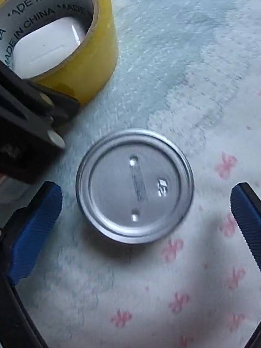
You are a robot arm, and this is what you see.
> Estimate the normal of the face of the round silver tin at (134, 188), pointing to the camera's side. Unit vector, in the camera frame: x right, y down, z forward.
(-0.04, -0.01, -1.00)
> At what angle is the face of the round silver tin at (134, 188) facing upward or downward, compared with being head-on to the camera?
3 degrees down
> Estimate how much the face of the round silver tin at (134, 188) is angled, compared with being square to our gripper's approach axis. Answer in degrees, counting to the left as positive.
-1
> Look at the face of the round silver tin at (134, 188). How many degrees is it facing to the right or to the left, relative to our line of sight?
1 degree left
